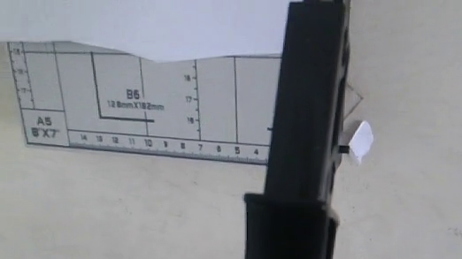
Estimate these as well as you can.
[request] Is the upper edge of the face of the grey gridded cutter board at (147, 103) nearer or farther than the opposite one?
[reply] nearer
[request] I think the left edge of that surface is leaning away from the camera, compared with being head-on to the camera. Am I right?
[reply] yes
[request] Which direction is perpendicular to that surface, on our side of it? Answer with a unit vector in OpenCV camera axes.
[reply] x=-0.39, y=0.20, z=-0.90
